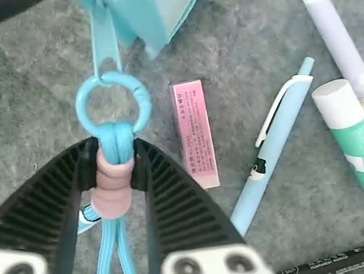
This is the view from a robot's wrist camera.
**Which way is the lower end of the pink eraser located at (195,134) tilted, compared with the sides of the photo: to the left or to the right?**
Right.

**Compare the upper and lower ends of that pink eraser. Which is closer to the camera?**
Upper.

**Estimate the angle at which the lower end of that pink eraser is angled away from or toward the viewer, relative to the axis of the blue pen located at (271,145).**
7° away.

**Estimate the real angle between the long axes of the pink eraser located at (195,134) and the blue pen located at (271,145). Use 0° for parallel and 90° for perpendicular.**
34°.

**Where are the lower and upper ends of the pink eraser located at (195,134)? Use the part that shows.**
(205,188) and (184,82)

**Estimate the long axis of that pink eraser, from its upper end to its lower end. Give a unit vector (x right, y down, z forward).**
(0.19, 0.97, 0.15)

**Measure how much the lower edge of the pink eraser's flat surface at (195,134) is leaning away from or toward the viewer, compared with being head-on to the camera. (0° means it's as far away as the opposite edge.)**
7° away.

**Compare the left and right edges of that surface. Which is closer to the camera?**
Left.

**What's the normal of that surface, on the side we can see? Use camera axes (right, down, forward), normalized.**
(0.14, 0.12, -0.98)

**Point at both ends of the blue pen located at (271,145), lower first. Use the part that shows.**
(236,232) and (307,57)

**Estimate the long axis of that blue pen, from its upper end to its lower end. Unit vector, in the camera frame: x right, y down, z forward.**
(-0.38, 0.92, 0.05)

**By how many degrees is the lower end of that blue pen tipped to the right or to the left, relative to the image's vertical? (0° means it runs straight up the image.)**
22° left.

